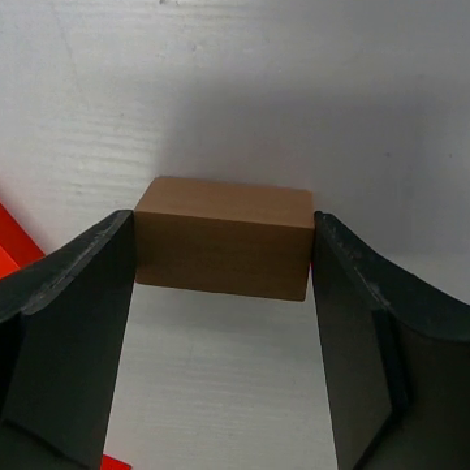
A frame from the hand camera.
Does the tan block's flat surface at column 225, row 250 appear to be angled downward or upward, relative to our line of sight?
downward

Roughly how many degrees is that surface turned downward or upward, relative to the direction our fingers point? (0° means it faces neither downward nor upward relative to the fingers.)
upward by 32°

